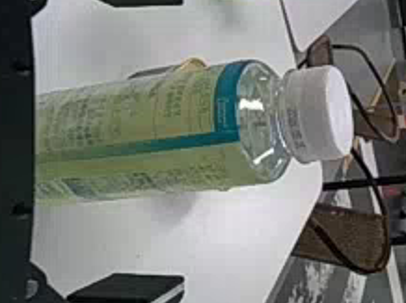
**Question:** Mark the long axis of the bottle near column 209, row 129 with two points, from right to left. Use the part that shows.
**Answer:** column 350, row 108 and column 27, row 157

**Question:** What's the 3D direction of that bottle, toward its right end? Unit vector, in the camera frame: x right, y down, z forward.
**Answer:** [0.87, -0.13, -0.48]

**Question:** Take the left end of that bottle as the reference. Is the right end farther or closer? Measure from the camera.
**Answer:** Closer.

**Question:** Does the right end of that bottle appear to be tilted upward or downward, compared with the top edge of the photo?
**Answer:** Upward.

